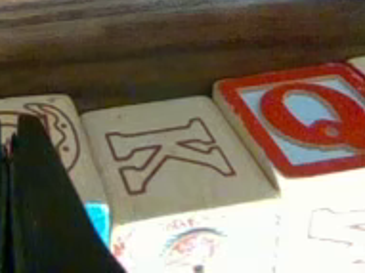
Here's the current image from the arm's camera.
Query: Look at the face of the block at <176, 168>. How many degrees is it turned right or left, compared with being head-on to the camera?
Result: Right by 1°.
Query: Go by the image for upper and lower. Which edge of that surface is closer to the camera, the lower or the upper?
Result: Lower.
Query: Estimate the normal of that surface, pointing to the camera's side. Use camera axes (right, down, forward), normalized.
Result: x=0.02, y=-0.75, z=-0.67
